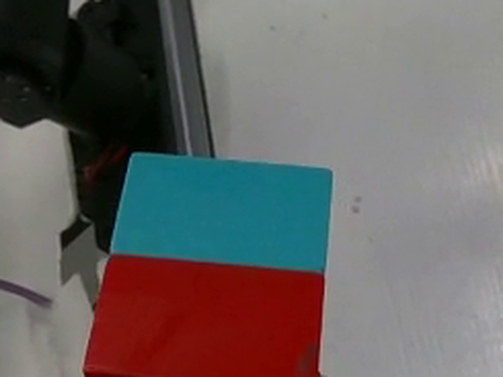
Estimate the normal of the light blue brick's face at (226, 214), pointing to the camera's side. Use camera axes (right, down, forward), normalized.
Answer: [-0.03, -0.57, -0.82]
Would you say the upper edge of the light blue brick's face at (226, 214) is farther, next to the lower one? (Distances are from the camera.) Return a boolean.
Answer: true
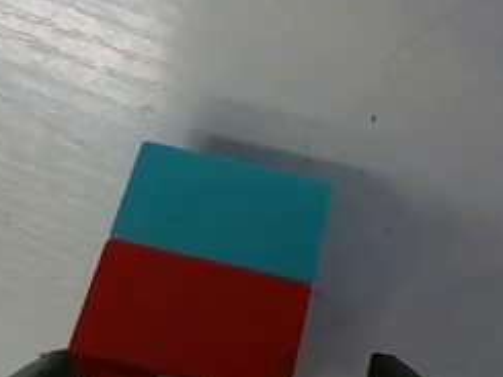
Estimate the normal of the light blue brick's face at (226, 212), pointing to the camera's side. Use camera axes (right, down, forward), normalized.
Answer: [0.09, -0.59, -0.80]
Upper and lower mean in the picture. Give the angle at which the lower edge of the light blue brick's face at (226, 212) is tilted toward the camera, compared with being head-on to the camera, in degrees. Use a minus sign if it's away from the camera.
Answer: 34
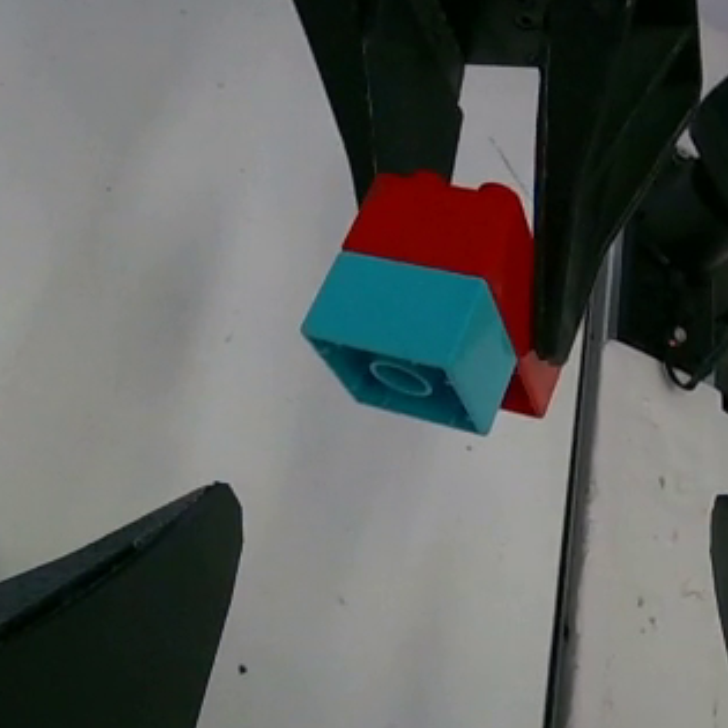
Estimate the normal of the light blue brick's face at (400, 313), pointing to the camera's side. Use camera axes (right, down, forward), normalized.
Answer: [-0.31, -0.48, -0.82]
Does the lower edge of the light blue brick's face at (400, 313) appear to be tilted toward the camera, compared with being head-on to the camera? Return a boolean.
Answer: true
